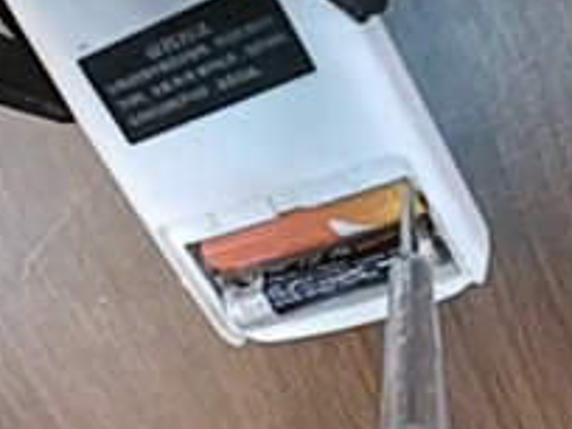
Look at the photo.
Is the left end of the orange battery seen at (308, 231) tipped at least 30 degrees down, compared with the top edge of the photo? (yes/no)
No.
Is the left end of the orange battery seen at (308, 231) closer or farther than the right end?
Farther.
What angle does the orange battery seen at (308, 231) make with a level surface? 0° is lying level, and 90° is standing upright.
22 degrees.
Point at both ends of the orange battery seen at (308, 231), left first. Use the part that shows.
(199, 264) and (417, 196)
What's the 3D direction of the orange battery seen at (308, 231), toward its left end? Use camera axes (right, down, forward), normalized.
[-0.84, 0.28, 0.47]
